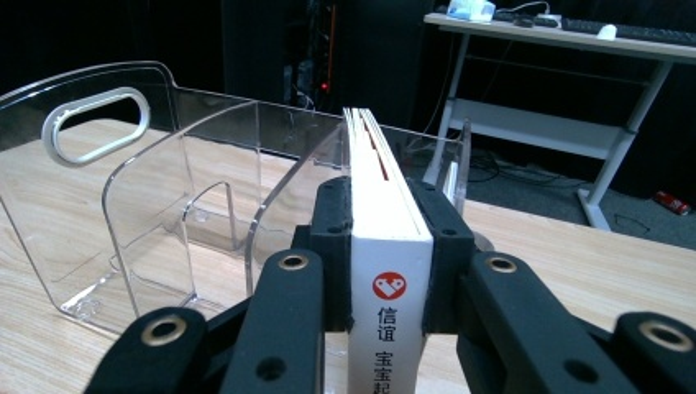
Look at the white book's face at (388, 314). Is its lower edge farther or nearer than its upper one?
farther
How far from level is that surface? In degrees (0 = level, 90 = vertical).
79 degrees
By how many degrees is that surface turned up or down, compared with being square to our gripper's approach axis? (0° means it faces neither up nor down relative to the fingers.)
4 degrees down
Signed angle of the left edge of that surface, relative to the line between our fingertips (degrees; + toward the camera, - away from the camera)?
1
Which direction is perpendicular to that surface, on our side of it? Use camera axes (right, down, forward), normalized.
x=0.02, y=0.38, z=-0.93
